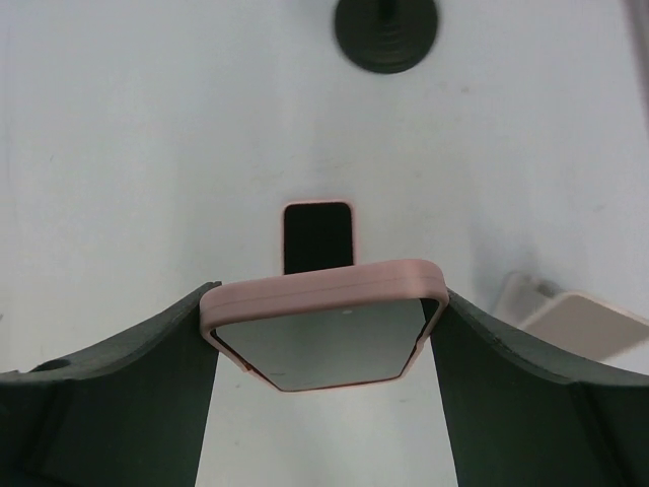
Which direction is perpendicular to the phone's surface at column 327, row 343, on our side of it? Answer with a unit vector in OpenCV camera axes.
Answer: (0.09, 0.87, -0.49)
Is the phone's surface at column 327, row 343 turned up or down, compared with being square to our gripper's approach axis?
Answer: down
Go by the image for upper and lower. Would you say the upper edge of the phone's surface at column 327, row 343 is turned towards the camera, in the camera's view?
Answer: yes
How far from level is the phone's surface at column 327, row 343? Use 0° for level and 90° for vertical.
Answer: 69°
